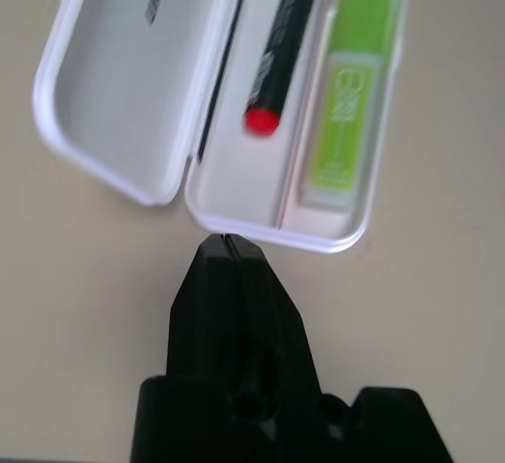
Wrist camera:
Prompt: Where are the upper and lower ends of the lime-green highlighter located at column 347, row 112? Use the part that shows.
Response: column 371, row 0 and column 328, row 208

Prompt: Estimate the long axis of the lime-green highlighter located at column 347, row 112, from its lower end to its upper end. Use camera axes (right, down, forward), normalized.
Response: [0.22, -0.96, 0.17]

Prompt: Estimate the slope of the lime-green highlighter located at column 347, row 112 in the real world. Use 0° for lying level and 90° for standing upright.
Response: 2 degrees

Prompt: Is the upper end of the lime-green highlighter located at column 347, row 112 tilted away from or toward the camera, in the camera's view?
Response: away

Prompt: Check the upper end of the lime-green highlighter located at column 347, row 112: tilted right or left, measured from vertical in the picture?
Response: right

